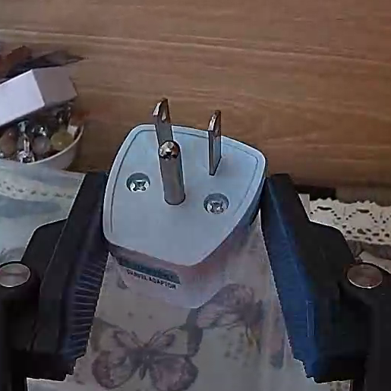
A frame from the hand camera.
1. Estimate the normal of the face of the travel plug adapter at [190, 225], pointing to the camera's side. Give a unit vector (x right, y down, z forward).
[-0.07, -0.48, -0.88]
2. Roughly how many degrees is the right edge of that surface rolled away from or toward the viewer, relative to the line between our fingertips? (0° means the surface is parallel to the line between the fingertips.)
toward by 5°
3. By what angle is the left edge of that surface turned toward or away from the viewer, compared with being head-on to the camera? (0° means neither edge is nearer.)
away by 5°
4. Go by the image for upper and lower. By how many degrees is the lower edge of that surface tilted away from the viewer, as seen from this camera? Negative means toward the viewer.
-25
